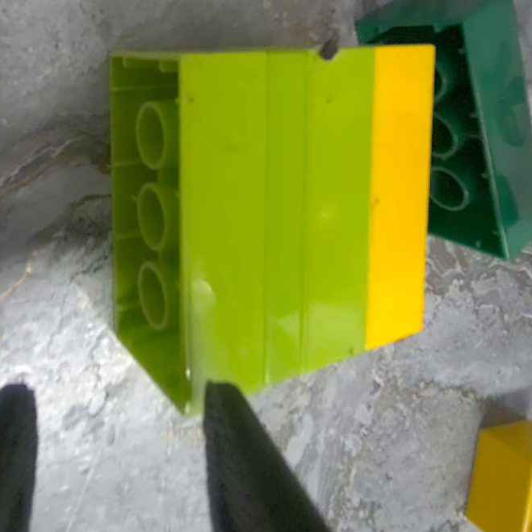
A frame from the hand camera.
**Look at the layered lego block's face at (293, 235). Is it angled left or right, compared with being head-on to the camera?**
right

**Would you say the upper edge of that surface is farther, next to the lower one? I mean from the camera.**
no

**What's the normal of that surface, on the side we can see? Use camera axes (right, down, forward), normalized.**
(0.64, 0.26, -0.72)

